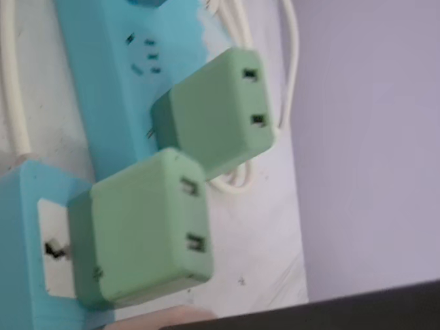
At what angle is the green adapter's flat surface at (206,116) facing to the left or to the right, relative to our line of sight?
left by 34 degrees

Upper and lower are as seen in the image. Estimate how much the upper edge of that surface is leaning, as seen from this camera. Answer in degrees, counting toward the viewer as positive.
-4

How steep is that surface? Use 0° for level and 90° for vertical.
80 degrees

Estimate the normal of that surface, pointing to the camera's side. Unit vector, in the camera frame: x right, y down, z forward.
[-0.53, 0.00, -0.85]

